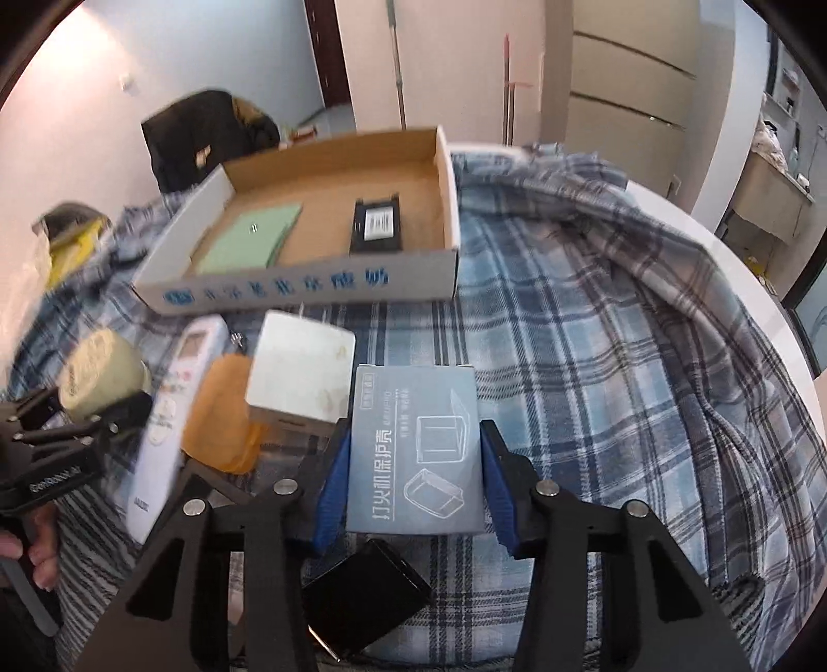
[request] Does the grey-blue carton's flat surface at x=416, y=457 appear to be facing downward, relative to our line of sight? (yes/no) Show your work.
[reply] Normal (right, down, forward): x=-0.01, y=-0.54, z=-0.84
Result: No
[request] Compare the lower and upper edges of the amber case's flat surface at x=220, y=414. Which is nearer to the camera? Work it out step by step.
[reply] Normal (right, down, forward): x=-0.07, y=-0.58, z=-0.81
Result: Lower
